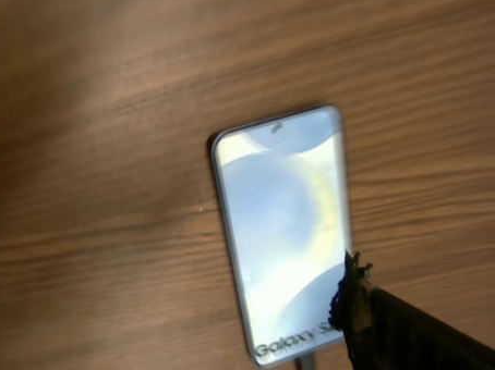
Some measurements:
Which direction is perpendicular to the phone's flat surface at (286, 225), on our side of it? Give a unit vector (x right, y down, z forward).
[0.46, 0.26, -0.85]
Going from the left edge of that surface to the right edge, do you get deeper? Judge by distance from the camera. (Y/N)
Y
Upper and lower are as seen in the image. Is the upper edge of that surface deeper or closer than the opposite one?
closer
